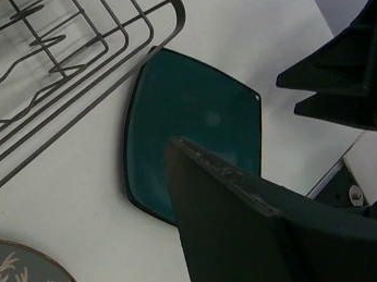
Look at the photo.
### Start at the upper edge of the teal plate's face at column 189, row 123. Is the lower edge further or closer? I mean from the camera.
closer

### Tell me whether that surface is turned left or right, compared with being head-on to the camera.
right

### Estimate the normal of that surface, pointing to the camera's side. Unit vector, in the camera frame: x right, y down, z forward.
x=0.68, y=-0.16, z=-0.72

